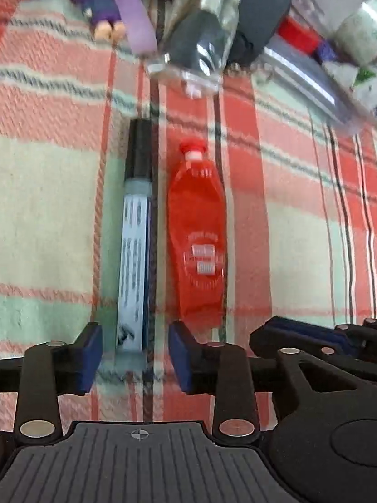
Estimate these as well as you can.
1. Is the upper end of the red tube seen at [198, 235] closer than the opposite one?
no
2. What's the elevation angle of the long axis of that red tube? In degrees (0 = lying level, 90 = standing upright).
3°
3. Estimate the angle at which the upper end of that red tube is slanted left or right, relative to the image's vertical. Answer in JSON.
{"direction": "left", "degrees": 1}
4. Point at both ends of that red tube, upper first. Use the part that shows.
[194, 137] and [198, 333]
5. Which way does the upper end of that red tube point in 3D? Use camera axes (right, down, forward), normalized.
x=-0.01, y=-0.99, z=0.12
